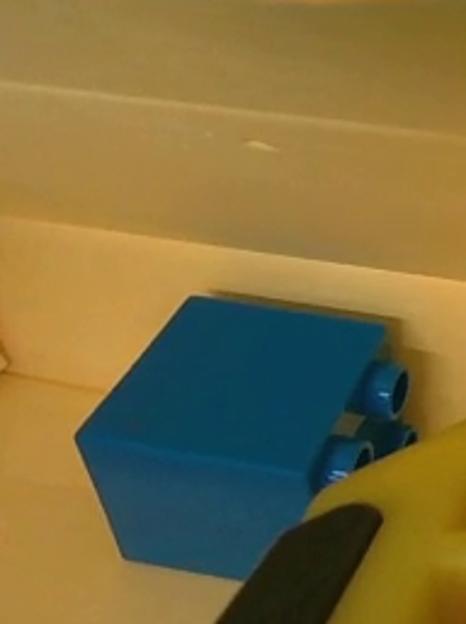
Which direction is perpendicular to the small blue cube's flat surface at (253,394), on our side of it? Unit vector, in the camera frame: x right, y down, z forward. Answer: (-0.22, -0.61, -0.76)
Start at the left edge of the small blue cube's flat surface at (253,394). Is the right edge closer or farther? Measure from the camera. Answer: Closer
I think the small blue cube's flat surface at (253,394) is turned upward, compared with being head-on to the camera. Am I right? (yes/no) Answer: Yes
